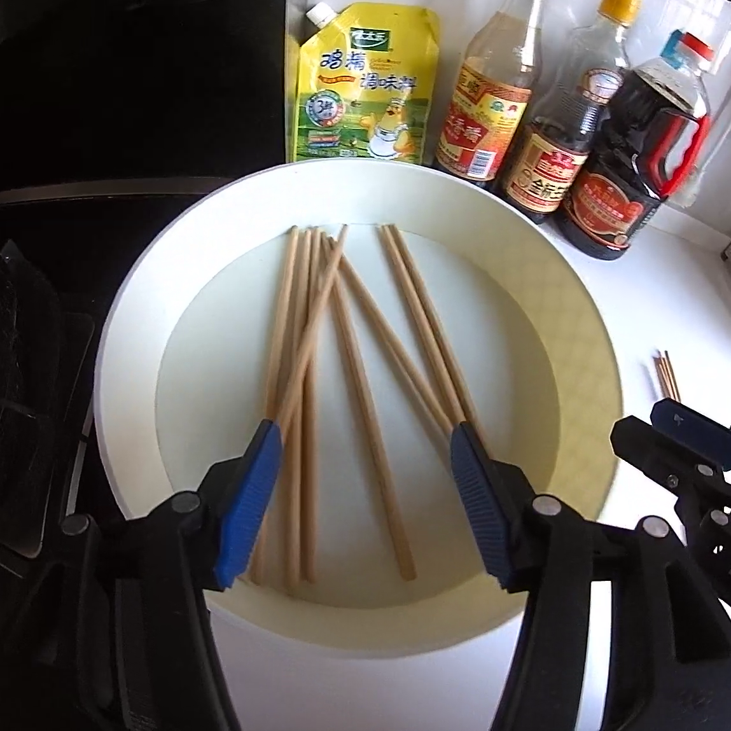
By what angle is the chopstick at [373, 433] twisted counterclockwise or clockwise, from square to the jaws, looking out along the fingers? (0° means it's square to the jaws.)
counterclockwise by 18°

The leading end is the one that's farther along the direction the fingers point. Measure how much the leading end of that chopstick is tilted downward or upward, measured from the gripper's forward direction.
upward by 47°

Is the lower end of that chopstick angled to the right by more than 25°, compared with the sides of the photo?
no

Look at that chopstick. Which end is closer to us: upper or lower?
the lower end

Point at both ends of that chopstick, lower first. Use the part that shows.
[411, 580] and [336, 284]

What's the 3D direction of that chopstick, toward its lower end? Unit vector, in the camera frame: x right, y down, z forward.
[0.23, 0.90, -0.37]

